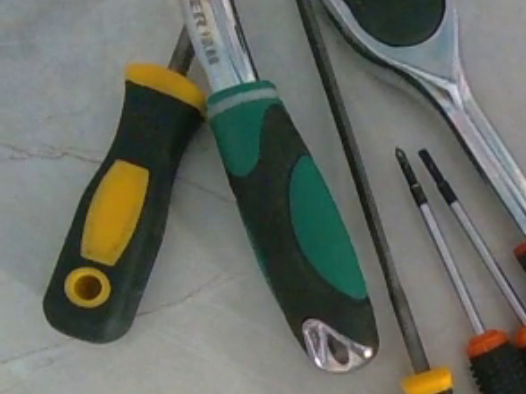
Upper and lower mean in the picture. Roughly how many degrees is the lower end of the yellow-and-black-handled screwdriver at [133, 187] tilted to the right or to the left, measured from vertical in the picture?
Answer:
to the left by 20°
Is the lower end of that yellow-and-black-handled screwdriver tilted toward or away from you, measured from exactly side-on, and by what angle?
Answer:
toward me by 11°
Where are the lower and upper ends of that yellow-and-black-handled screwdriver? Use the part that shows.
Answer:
[78, 338] and [189, 33]
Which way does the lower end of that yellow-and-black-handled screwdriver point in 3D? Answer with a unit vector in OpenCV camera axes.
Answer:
x=-0.34, y=0.91, z=-0.23
